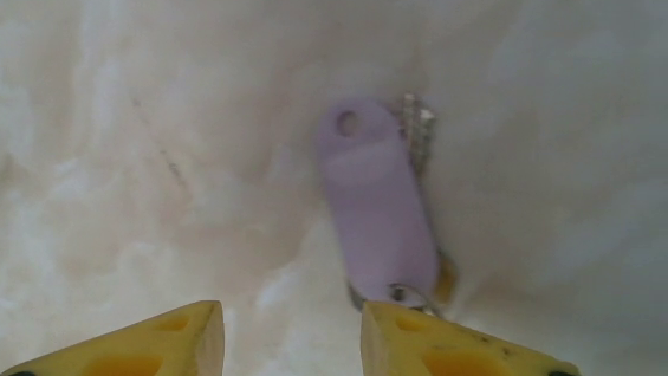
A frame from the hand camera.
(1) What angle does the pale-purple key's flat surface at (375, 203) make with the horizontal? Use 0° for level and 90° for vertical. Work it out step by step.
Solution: Normal (right, down, forward): [-0.39, 0.17, -0.91]
Up: [-0.37, 0.18, -0.91]
Result: 1 degree
